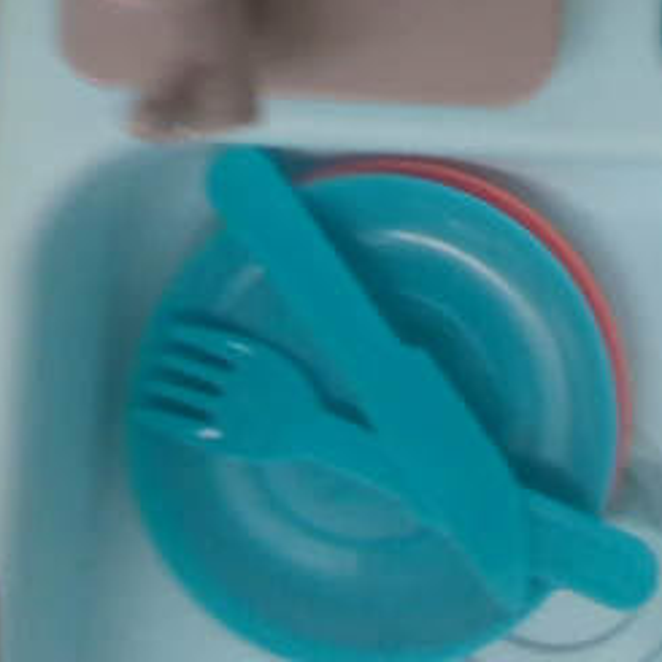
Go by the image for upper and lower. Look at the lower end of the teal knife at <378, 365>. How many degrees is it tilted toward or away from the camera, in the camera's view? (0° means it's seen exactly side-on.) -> away from the camera by 6°
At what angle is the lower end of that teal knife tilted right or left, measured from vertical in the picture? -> right by 36°
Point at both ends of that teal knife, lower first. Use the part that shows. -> <542, 590> and <222, 153>
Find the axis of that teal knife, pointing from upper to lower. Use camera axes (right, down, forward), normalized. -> x=0.60, y=0.80, z=0.07
